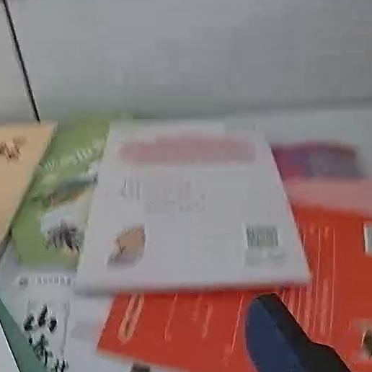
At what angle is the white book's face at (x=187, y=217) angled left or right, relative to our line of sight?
2° left
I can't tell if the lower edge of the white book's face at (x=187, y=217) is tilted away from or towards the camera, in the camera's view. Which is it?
towards the camera
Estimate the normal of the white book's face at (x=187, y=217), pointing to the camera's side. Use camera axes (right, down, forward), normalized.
[-0.03, -0.79, -0.61]
